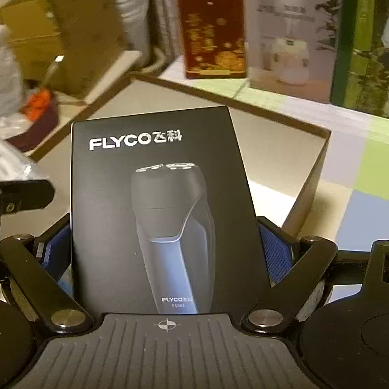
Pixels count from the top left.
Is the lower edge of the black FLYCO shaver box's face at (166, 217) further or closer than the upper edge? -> Closer
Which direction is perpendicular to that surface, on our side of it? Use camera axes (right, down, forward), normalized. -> [0.04, -0.38, -0.92]
